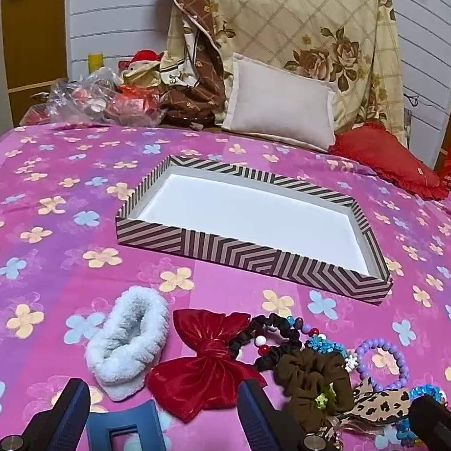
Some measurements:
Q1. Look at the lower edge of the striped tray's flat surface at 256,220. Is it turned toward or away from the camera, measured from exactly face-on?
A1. Toward.

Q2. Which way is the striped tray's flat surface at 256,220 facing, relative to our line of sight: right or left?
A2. Right.

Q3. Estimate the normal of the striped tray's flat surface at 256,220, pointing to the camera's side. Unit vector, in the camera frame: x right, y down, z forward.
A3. (0.15, -0.83, -0.54)

